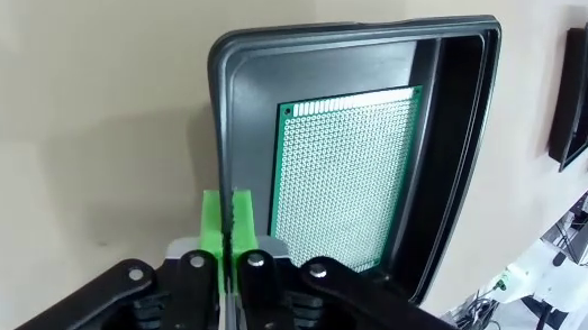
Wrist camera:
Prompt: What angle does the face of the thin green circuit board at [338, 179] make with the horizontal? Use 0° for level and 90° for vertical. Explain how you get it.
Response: Normal (right, down, forward): [0.45, 0.50, -0.74]
Up: [0.51, 0.43, -0.74]
Result: 5 degrees

